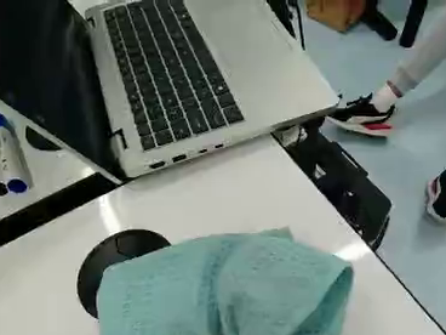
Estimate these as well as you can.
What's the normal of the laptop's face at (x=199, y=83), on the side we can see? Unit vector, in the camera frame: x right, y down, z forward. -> x=-0.13, y=-0.71, z=-0.69
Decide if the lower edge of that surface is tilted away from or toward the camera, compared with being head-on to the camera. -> toward the camera
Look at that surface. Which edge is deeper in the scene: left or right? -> the left edge
